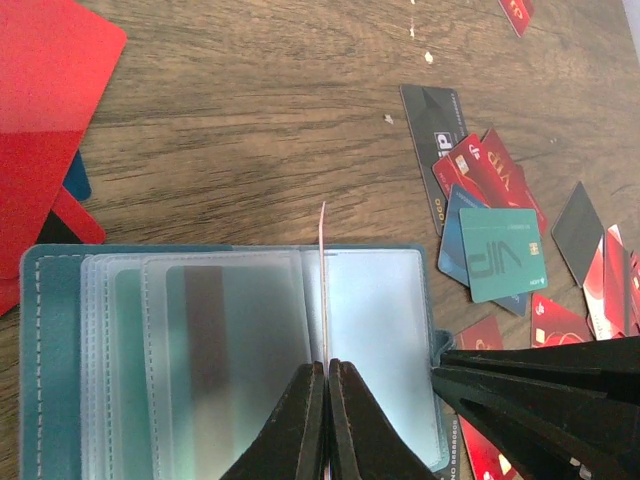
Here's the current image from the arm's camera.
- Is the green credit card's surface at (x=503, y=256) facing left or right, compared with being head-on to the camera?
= right
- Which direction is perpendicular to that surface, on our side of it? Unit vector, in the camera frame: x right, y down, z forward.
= [0.55, -0.16, -0.82]
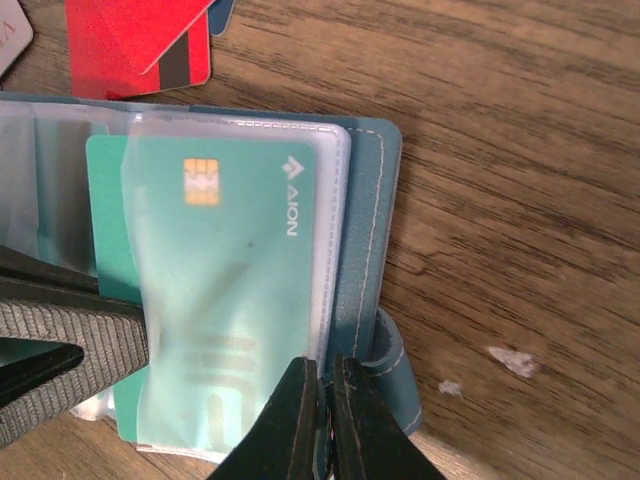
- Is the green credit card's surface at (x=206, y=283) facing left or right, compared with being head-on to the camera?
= left
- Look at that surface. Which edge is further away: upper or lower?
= lower
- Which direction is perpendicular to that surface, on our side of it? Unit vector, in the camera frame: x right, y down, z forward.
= [-0.12, 0.16, -0.98]
